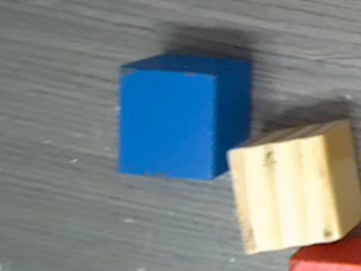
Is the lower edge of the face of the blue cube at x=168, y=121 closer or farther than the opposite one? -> Farther.
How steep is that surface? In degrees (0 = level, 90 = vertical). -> 2°.
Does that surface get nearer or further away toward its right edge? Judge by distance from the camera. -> Nearer.
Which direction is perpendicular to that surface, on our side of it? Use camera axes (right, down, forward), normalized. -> (-0.61, 0.30, -0.73)
